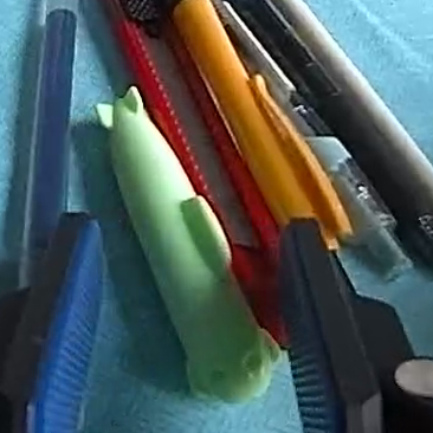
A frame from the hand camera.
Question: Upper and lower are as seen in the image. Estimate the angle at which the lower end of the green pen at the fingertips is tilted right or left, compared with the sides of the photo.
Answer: 23 deg right

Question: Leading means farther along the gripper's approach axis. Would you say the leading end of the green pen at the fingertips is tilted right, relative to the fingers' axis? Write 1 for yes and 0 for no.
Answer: 0

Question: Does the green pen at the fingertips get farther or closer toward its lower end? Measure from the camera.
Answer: closer

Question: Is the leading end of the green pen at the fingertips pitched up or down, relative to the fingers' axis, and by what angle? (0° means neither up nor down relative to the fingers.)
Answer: 35 deg up

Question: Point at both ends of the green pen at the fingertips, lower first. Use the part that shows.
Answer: (249, 401) and (116, 93)

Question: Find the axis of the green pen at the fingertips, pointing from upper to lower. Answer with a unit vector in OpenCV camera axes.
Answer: x=0.38, y=0.83, z=-0.40

